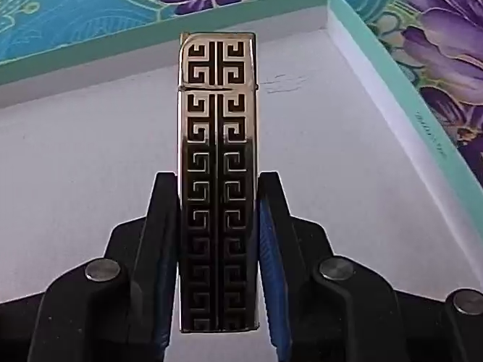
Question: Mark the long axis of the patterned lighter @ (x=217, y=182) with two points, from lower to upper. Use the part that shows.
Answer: (x=223, y=331) and (x=211, y=33)

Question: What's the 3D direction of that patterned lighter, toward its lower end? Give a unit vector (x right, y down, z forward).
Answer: (0.05, 1.00, -0.02)

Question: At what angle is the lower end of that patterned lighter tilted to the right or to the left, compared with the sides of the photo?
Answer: right by 2 deg

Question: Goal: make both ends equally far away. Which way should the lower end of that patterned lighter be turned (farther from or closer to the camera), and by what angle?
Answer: turn it farther from the camera by 1 deg

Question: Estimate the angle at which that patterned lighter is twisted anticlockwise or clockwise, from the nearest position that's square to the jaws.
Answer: anticlockwise by 3 deg

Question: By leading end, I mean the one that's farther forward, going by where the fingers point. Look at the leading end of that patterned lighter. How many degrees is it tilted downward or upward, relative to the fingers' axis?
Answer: up by 60 deg

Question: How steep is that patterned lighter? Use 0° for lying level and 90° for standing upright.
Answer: 30 deg

